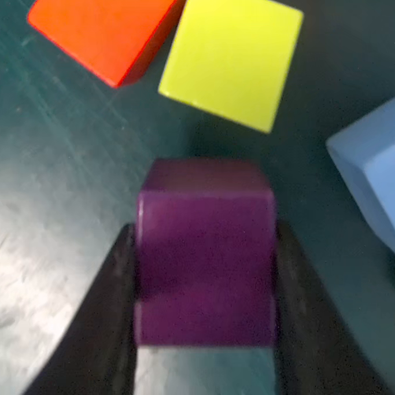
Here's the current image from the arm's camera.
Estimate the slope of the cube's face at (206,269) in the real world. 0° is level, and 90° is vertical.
1°
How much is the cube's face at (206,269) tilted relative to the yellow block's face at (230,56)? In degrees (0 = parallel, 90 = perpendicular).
2°
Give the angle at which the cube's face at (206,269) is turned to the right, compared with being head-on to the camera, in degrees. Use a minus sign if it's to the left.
3
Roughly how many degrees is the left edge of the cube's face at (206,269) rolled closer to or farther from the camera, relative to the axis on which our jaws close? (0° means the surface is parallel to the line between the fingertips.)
closer by 1°
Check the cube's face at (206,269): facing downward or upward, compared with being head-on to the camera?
down
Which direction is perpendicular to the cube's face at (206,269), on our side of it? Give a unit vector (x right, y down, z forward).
[0.02, 0.26, -0.97]
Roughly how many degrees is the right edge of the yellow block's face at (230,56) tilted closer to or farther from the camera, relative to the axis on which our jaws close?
0°
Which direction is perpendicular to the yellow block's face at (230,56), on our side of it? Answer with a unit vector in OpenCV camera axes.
[-0.01, 0.29, -0.96]
